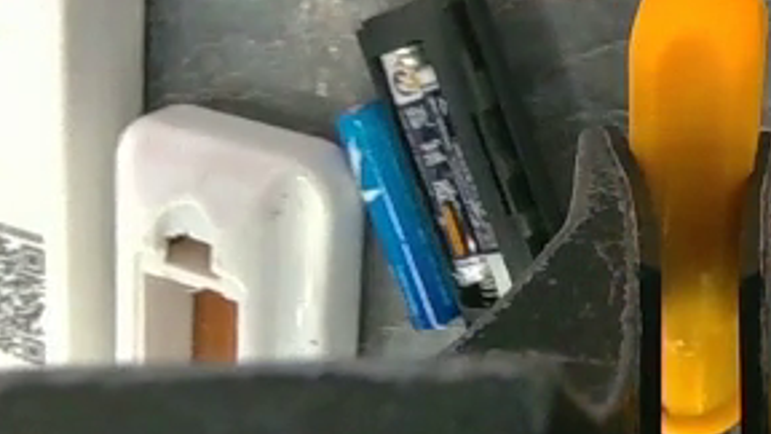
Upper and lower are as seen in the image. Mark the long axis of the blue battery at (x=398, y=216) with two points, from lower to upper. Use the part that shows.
(x=442, y=326) and (x=355, y=107)
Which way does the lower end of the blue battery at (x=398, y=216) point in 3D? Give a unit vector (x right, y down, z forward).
[0.38, 0.92, 0.09]
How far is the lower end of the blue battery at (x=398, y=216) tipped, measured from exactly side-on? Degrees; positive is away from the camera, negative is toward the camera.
5
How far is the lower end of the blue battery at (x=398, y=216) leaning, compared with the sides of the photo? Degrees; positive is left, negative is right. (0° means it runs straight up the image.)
-22
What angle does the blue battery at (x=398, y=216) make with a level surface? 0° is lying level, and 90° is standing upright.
1°
